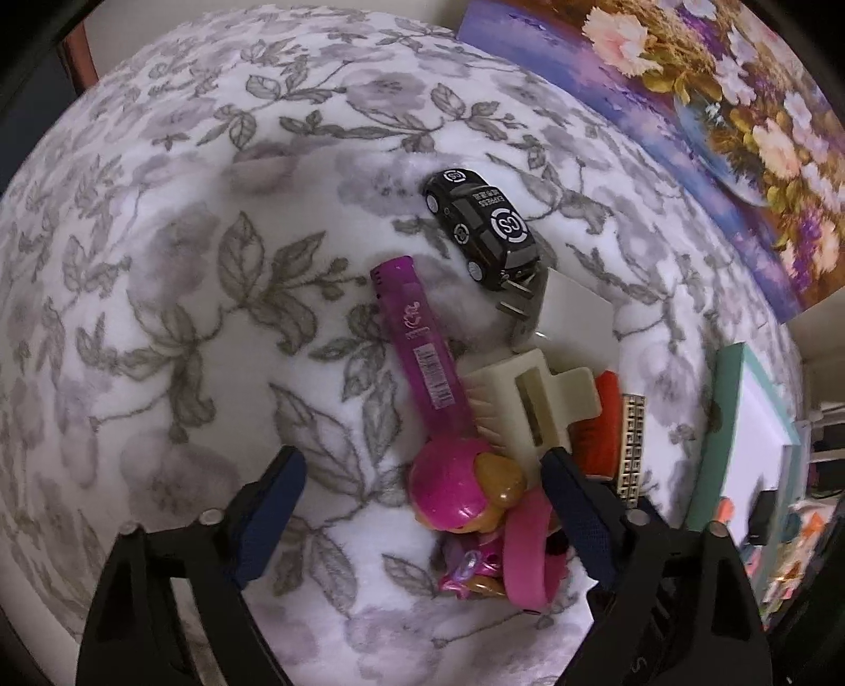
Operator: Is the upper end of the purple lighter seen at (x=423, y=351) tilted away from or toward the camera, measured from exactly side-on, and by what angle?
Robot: 8° away.
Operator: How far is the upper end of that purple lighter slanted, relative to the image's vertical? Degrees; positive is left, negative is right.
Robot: 20
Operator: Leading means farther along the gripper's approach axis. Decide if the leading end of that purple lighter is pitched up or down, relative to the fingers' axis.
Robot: Up.
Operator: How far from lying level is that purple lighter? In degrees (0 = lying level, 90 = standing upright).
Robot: 0°.
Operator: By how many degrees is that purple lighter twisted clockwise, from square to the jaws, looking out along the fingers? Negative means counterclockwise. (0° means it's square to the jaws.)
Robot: -21
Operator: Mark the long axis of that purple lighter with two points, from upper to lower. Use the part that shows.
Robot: (x=390, y=260) and (x=456, y=443)
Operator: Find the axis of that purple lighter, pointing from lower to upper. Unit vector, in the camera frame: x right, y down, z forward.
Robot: x=-0.33, y=-0.93, z=0.16
